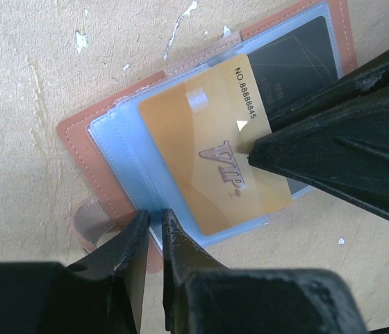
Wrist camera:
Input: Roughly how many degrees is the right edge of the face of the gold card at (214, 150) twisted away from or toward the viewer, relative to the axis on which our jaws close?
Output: 2 degrees away
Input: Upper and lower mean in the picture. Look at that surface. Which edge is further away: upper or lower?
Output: lower
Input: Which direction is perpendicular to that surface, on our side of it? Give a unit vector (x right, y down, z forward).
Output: x=0.12, y=0.39, z=-0.91
